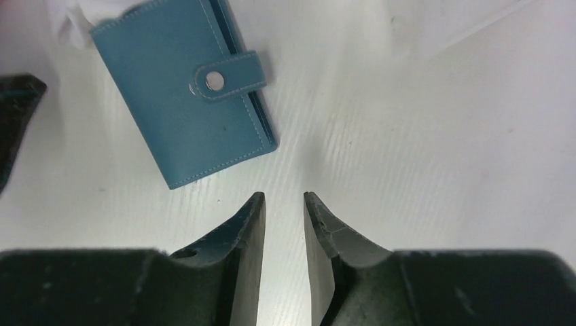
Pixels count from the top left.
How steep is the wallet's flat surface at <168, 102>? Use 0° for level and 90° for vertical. 1°
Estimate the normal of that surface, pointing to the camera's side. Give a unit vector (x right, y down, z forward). x=-0.02, y=0.26, z=-0.97
